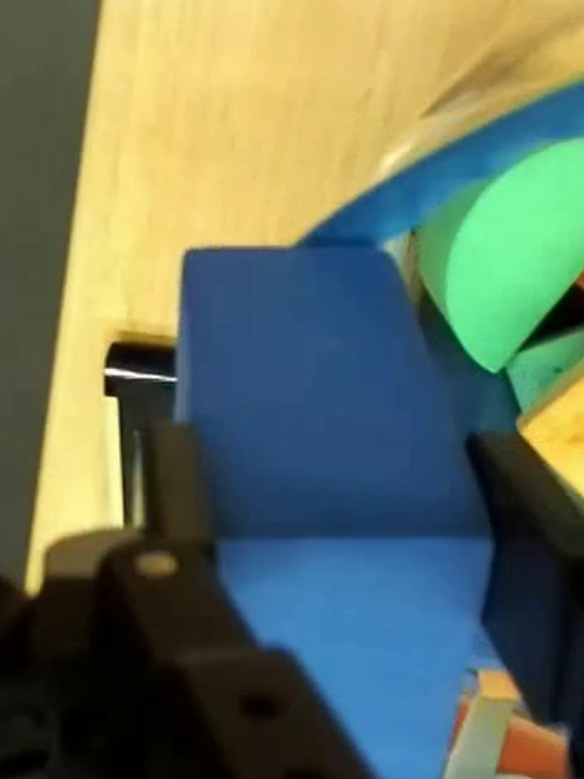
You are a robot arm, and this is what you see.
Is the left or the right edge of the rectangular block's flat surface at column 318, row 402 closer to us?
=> the left edge
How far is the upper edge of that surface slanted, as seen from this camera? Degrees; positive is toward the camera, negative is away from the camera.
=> -55
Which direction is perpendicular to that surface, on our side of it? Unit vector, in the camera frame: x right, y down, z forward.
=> (0.07, -0.82, -0.56)
